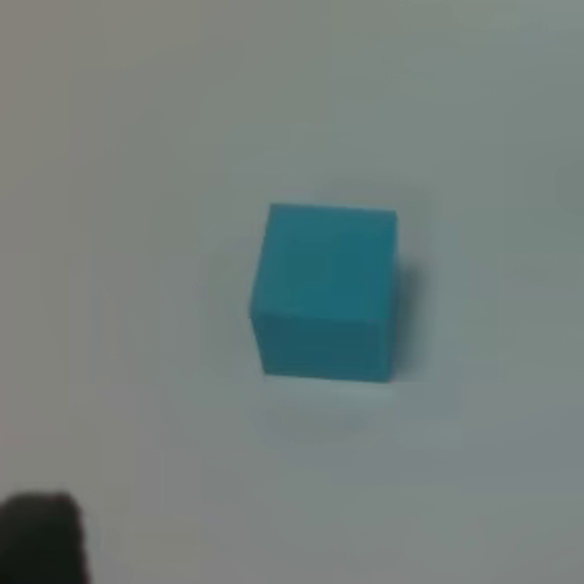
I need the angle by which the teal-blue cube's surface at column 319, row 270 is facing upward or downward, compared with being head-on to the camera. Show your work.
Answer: Normal (right, down, forward): x=-0.08, y=-0.54, z=-0.84
Result: Upward by 33 degrees
